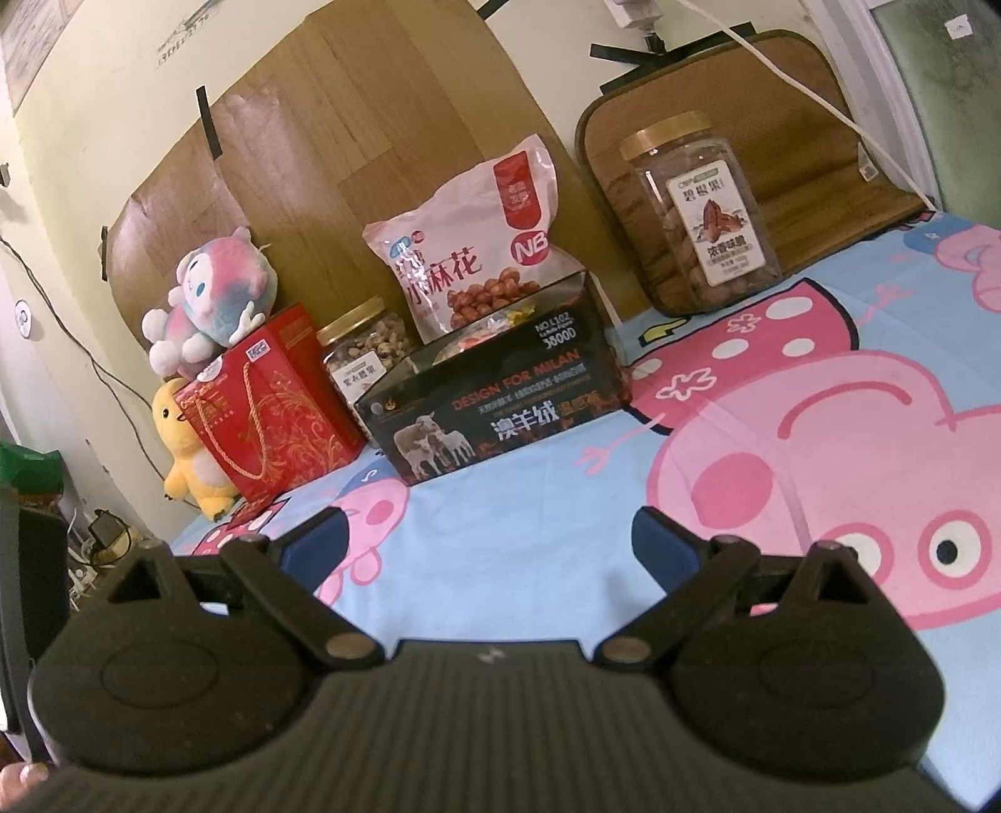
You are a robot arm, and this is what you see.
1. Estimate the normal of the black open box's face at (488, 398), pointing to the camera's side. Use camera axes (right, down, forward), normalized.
x=-0.19, y=0.43, z=-0.88
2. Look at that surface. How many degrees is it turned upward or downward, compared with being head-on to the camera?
Downward by 25 deg
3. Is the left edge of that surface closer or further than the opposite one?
Further
